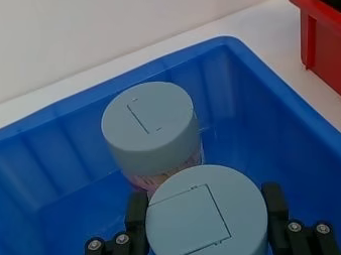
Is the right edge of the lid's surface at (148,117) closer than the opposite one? yep
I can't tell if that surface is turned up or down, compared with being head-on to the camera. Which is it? up
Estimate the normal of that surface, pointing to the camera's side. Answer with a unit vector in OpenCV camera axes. [-0.14, -0.57, -0.81]
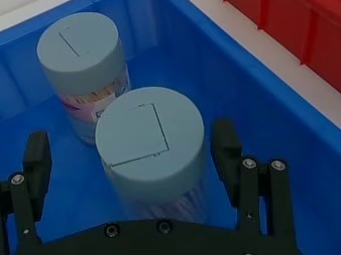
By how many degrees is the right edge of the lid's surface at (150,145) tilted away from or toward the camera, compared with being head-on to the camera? toward by 7°
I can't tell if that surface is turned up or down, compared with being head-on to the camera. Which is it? up
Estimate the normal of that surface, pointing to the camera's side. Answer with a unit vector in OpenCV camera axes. [-0.07, -0.53, -0.85]
